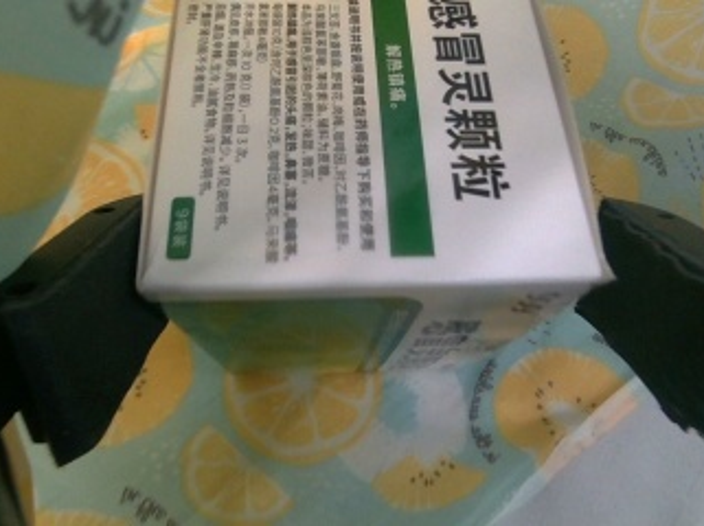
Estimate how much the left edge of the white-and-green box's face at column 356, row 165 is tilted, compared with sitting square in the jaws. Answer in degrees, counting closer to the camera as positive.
2
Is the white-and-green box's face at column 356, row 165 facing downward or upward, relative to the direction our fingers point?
upward
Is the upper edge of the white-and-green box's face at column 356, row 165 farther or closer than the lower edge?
farther
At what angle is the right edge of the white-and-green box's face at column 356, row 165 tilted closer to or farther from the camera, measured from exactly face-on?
3 degrees farther from the camera
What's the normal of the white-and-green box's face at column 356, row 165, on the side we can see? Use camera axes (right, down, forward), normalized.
x=0.04, y=-0.32, z=-0.95
